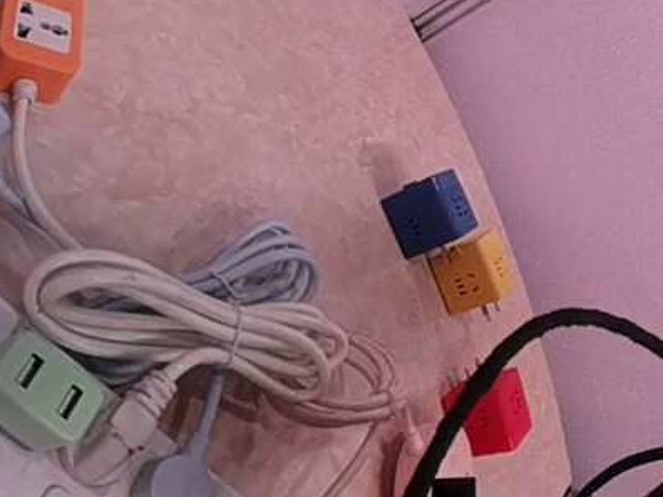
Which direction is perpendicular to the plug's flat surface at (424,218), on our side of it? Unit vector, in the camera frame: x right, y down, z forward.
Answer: (-0.50, 0.25, -0.83)
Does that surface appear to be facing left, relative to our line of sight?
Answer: yes
